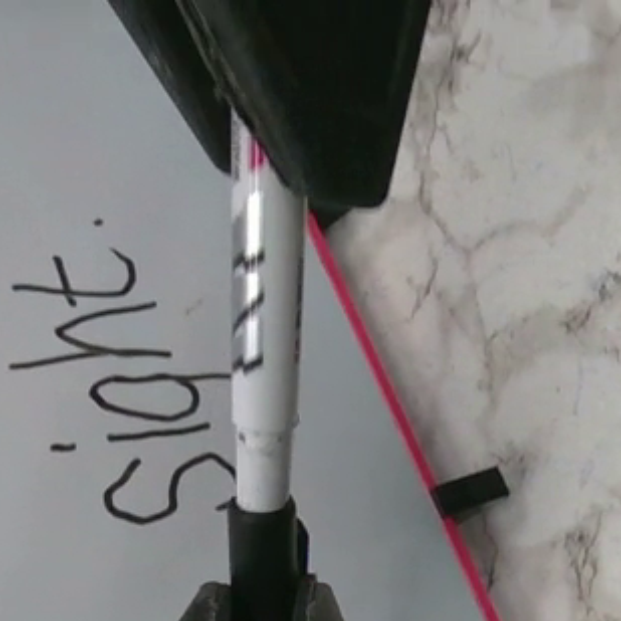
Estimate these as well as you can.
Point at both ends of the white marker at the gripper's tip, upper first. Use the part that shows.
265,115 and 265,511
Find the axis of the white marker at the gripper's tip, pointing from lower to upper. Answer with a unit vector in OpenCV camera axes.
(0.02, -0.97, -0.23)
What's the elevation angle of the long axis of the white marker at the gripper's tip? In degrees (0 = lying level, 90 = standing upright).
26 degrees.
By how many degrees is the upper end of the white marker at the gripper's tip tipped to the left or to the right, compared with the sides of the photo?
0 degrees.
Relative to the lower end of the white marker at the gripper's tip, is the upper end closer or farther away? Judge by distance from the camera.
Closer.
